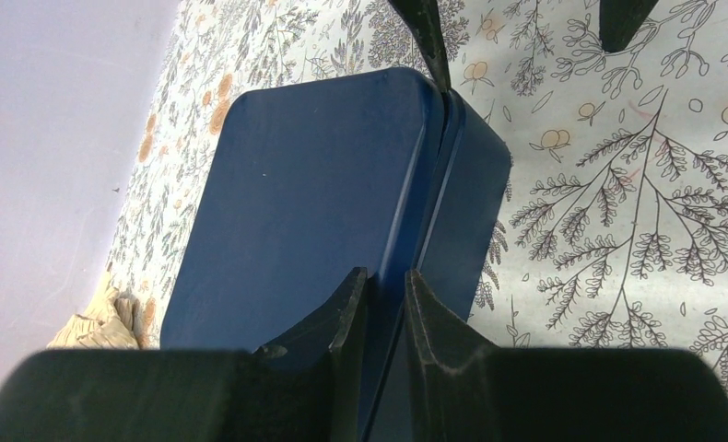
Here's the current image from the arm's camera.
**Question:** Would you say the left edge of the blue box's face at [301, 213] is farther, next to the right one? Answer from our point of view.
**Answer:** Yep

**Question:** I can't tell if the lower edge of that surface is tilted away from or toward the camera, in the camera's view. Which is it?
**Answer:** Toward the camera

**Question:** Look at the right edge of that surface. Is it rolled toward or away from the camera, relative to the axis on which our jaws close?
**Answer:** Toward the camera

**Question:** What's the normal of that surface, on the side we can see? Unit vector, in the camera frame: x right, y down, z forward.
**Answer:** (-0.69, -0.22, -0.69)

